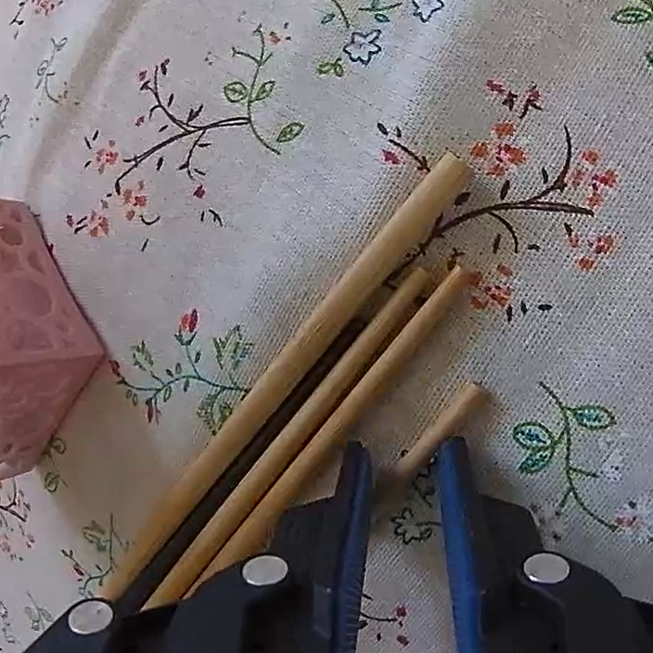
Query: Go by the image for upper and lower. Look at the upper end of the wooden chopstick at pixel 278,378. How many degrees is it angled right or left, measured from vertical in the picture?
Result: right by 39°
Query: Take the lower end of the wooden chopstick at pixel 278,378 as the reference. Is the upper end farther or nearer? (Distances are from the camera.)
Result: nearer
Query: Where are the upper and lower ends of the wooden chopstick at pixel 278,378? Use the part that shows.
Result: 462,163 and 105,597
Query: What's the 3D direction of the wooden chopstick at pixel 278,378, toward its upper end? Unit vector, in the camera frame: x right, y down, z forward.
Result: x=0.61, y=-0.72, z=-0.33
